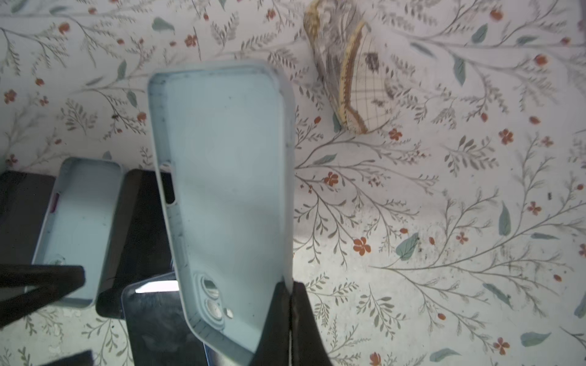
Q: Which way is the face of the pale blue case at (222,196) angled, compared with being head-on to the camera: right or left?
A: left
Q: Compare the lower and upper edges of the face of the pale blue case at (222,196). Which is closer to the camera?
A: upper
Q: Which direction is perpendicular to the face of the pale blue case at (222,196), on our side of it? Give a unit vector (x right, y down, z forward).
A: [-0.34, 0.27, -0.90]
